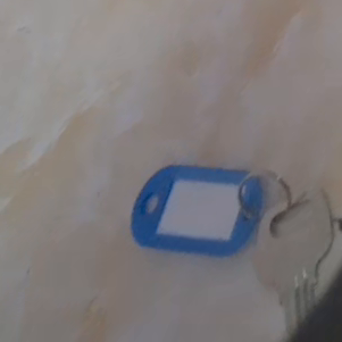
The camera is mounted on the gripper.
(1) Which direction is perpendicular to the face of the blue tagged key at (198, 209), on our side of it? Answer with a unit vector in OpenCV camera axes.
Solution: x=-0.62, y=-0.21, z=-0.76
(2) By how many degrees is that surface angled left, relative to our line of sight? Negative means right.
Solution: 38
